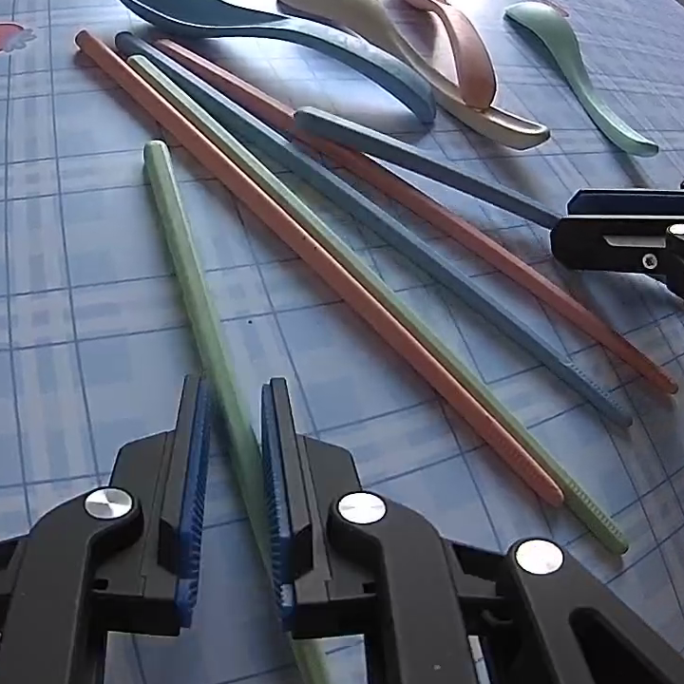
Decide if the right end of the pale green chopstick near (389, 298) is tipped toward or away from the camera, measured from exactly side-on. toward the camera
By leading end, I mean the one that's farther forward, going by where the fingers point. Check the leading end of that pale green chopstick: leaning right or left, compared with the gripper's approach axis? left
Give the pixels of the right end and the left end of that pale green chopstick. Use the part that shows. (627, 551) and (132, 55)
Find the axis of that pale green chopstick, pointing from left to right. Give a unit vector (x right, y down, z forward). x=0.68, y=0.71, z=-0.19
